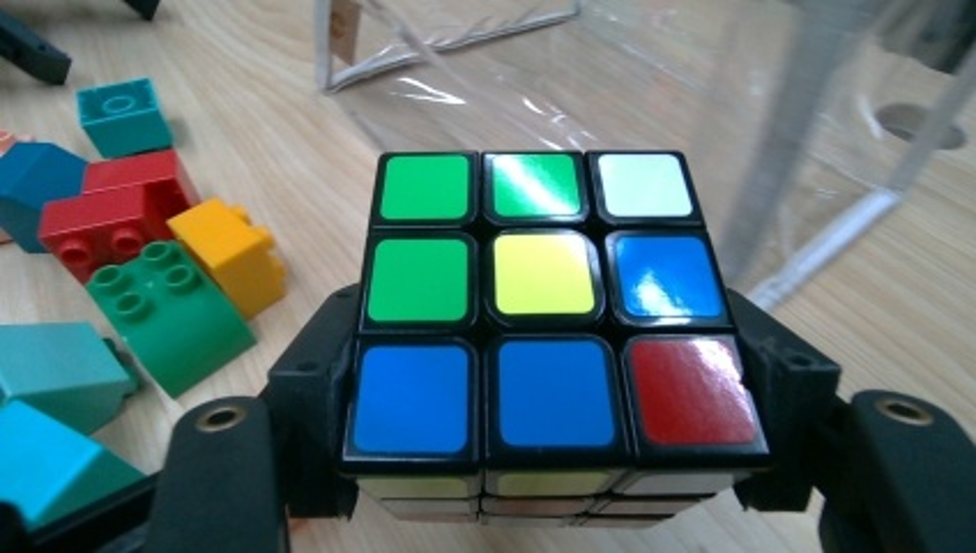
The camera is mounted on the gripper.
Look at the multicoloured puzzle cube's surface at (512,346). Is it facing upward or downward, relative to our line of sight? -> upward
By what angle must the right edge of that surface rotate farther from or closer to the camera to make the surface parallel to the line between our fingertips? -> turn it farther from the camera by 1 deg
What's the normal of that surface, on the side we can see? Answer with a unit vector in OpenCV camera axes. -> x=-0.01, y=-0.56, z=-0.83
